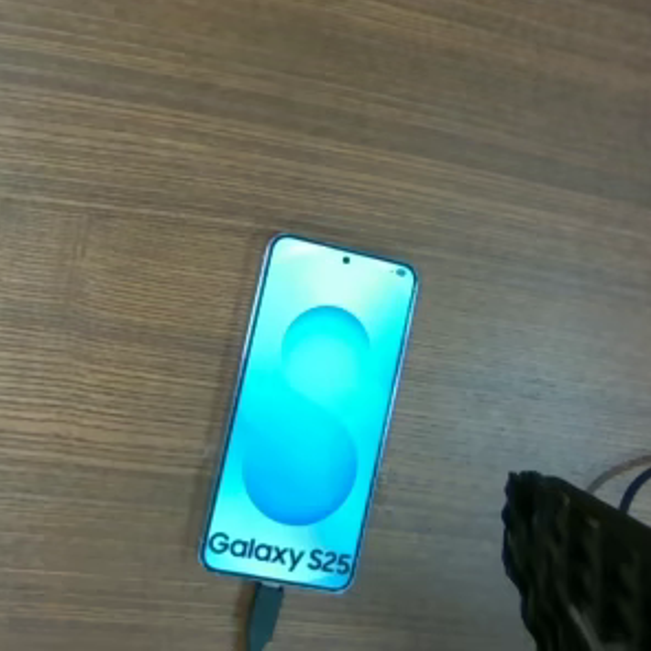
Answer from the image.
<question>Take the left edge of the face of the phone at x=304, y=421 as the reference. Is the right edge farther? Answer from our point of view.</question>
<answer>Yep</answer>
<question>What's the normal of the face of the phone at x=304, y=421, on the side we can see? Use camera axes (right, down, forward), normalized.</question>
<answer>[0.34, 0.07, -0.94]</answer>
